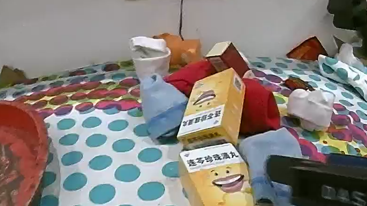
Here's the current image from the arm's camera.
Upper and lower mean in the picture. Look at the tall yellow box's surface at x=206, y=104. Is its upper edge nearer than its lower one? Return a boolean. false
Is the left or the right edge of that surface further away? the left edge
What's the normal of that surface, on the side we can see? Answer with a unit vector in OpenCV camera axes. x=-0.60, y=-0.66, z=-0.45
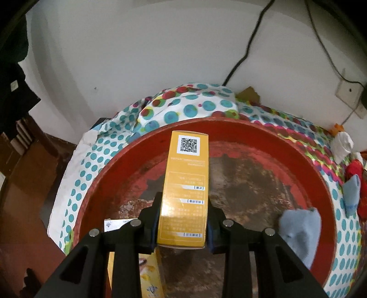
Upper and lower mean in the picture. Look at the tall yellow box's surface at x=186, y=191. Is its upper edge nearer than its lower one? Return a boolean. false
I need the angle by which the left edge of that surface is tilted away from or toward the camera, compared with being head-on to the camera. 1 degree toward the camera
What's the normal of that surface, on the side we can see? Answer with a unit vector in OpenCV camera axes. x=0.01, y=-0.52, z=-0.85
